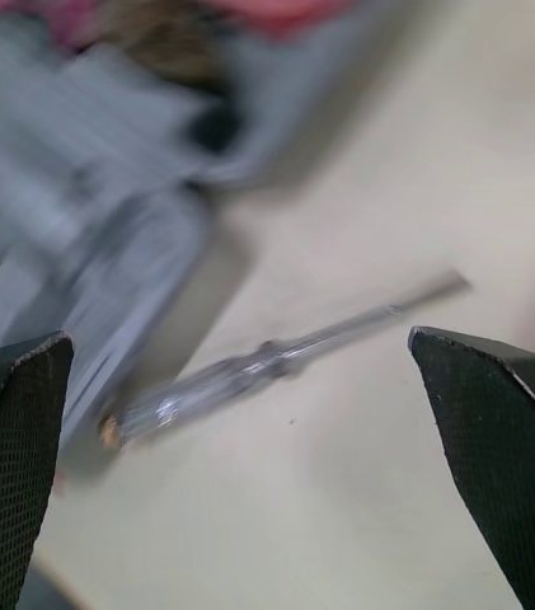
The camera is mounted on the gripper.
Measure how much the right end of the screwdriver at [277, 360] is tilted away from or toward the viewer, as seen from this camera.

toward the viewer by 7 degrees

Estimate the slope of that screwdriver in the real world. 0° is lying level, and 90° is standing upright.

1 degree

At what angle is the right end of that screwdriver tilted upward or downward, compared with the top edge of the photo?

upward by 23 degrees

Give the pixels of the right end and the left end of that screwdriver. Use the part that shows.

[467, 280] and [99, 434]

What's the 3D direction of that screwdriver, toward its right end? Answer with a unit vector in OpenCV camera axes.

x=0.91, y=-0.41, z=-0.08

